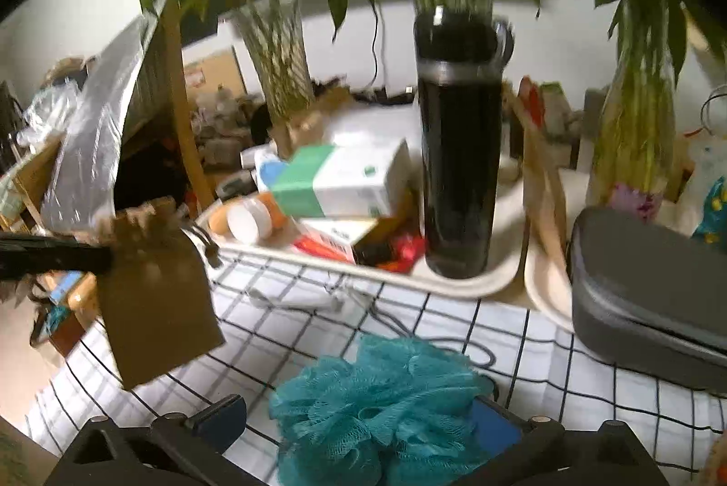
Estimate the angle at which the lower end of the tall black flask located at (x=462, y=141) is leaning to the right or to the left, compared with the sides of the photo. left by 2°
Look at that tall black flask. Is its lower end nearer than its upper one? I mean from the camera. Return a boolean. false
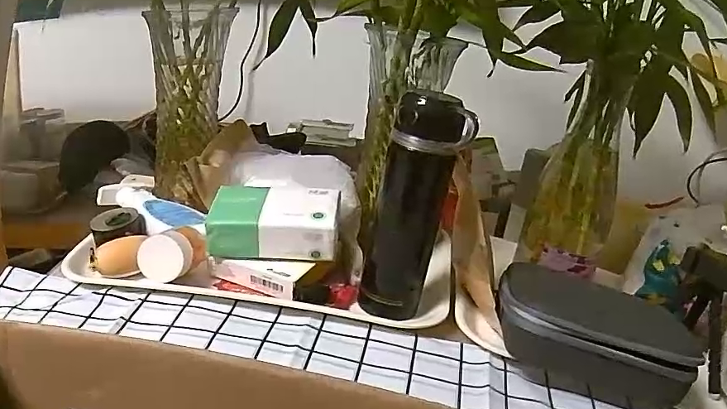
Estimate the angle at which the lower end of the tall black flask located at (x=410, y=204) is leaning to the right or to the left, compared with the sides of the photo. left by 12°
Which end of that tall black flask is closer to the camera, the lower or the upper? upper
